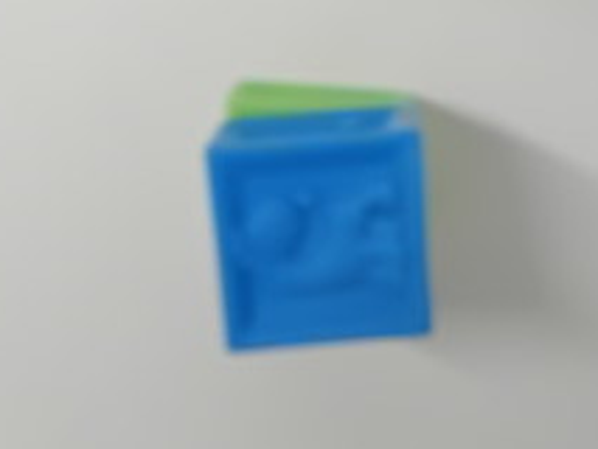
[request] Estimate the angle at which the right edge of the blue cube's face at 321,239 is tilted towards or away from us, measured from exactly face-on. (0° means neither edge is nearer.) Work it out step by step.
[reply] Normal (right, down, forward): x=-0.04, y=0.09, z=-1.00
Result: 1 degree towards us
